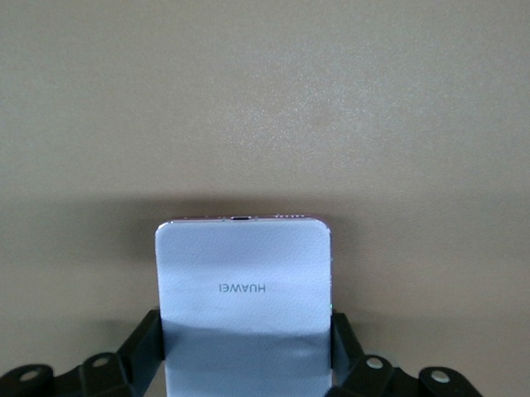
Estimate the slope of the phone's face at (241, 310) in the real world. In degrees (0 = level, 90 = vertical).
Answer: 2°.
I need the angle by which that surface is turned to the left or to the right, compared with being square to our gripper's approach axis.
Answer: 2° left.
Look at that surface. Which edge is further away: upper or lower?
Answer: Lower.
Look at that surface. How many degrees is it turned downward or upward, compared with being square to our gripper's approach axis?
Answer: 1° down.
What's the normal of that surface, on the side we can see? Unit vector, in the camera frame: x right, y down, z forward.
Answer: (-0.05, 0.09, -0.99)
